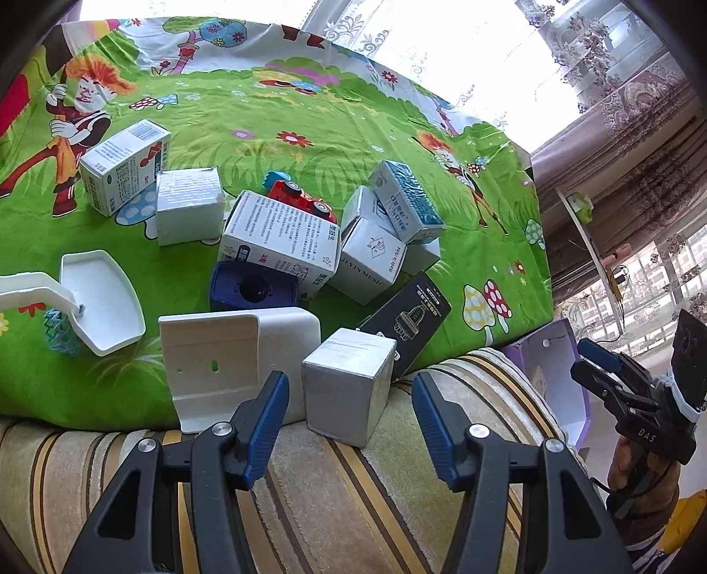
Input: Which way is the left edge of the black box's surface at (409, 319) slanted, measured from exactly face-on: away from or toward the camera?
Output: Toward the camera
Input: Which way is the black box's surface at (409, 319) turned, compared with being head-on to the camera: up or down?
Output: Up
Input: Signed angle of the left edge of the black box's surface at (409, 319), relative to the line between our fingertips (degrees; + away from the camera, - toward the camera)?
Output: -26
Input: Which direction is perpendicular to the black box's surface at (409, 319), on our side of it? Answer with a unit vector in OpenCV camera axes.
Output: [0.47, -0.44, -0.77]
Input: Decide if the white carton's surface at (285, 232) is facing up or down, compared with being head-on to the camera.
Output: Up
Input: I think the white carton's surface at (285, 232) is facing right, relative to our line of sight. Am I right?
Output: Yes
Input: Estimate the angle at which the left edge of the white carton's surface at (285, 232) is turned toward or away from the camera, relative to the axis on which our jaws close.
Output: 29 degrees toward the camera
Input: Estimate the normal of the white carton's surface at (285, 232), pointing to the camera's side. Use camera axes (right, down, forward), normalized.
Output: [0.51, -0.44, -0.74]
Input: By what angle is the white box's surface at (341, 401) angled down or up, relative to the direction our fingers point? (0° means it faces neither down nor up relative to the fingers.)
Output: 1 degree down
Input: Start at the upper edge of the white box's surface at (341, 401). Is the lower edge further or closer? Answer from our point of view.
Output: Further
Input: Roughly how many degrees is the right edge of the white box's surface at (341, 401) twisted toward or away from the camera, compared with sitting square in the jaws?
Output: 20 degrees toward the camera
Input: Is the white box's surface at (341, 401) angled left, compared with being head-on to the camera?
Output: Yes
